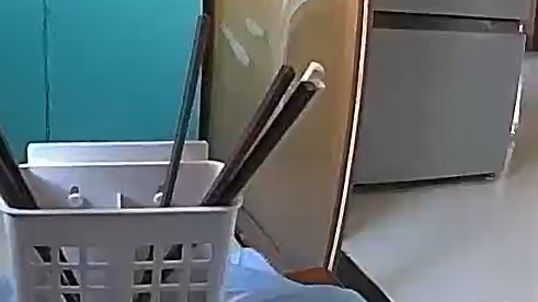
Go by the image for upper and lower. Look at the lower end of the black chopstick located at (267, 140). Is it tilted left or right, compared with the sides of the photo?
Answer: Left.
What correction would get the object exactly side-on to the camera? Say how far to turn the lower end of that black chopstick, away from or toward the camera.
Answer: Turn it 32 degrees toward the camera.
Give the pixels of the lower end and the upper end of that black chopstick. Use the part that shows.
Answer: (210, 211) and (322, 67)
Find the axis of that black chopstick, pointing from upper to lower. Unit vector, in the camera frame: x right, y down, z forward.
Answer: x=-0.54, y=0.66, z=0.53
